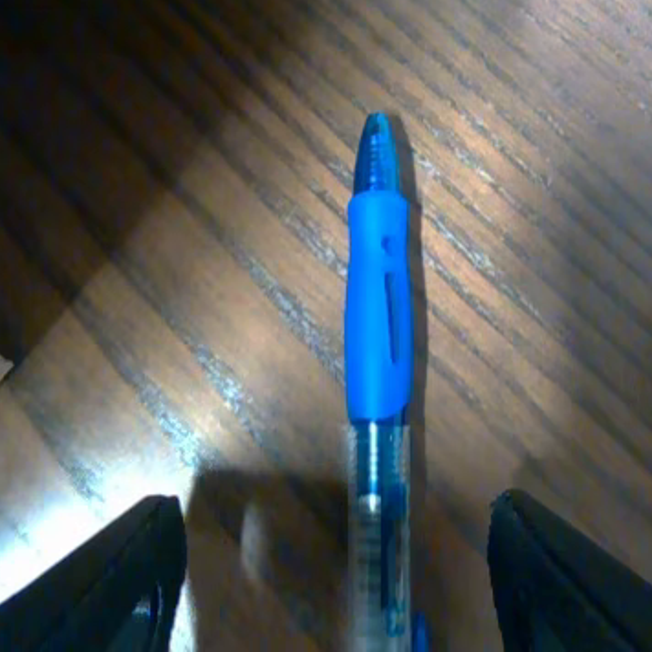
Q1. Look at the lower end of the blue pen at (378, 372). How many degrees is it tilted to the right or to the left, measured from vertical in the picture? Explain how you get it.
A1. Ends: lower (378, 650); upper (379, 114)
Result: 0°

